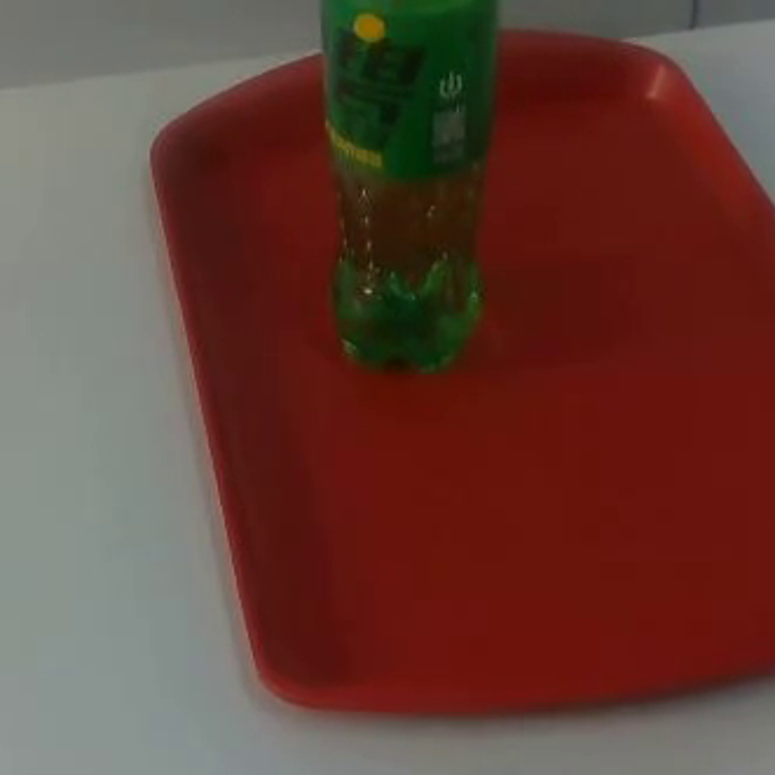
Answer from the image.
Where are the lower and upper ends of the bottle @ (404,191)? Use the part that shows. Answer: (401,368) and (407,0)
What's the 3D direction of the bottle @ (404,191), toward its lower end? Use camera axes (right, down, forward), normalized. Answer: x=0.00, y=0.67, z=0.75
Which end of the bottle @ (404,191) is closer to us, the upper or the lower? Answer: upper
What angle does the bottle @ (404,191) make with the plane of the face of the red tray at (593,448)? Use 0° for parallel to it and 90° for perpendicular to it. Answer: 84 deg
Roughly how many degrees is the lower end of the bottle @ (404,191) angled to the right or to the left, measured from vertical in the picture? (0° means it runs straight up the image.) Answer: left by 1 deg
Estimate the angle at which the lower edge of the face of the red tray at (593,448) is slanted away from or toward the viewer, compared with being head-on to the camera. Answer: toward by 45 deg
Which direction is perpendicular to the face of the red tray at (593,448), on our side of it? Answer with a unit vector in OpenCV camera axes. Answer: x=0.00, y=-0.74, z=-0.68
